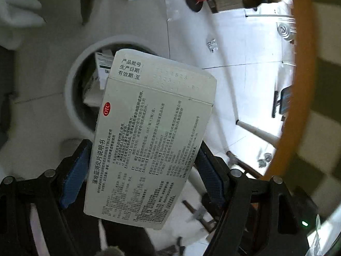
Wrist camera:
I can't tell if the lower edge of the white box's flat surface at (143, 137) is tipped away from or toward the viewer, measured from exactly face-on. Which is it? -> away
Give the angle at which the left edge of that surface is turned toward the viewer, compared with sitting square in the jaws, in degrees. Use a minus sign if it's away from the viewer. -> -1
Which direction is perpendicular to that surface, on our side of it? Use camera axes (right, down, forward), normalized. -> x=0.16, y=0.27, z=-0.95
